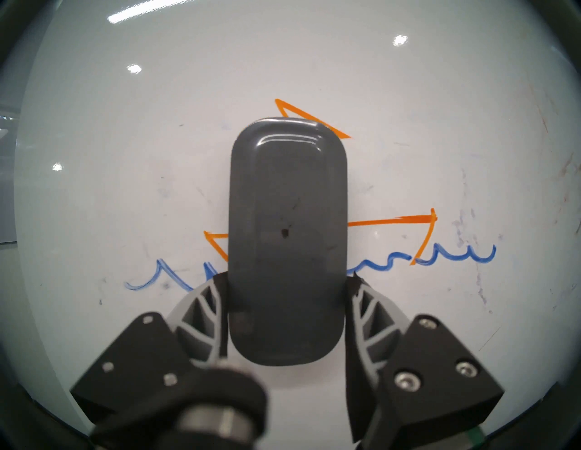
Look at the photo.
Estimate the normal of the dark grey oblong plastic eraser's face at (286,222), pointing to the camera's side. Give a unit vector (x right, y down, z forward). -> x=0.09, y=-0.05, z=-0.99
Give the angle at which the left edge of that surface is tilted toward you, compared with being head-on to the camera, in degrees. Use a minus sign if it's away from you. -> 4
